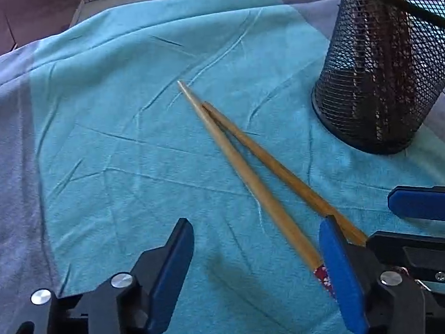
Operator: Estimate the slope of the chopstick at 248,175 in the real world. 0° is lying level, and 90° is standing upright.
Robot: 2°.
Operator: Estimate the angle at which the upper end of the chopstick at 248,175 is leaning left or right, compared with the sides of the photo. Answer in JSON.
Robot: {"direction": "left", "degrees": 37}
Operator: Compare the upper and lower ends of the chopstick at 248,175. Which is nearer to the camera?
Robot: Lower.
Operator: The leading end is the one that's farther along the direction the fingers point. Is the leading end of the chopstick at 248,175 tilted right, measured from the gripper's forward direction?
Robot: No.
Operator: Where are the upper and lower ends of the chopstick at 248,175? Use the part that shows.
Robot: 178,81 and 319,267
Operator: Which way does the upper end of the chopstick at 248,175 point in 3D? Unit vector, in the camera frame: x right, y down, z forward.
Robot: (-0.50, -0.70, 0.51)
